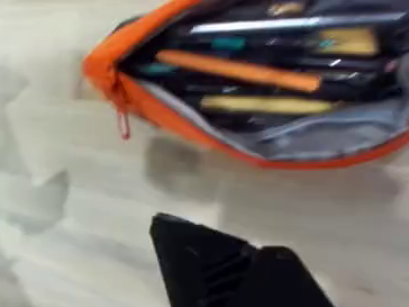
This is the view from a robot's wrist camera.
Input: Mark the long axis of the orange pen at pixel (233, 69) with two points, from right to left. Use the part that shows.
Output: (320, 87) and (156, 53)
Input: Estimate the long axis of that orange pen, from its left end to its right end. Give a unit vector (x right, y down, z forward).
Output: (0.92, 0.32, -0.22)
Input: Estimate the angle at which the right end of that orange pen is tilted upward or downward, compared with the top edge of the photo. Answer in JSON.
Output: {"direction": "down", "degrees": 12}
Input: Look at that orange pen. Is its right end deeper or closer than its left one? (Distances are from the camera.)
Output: closer
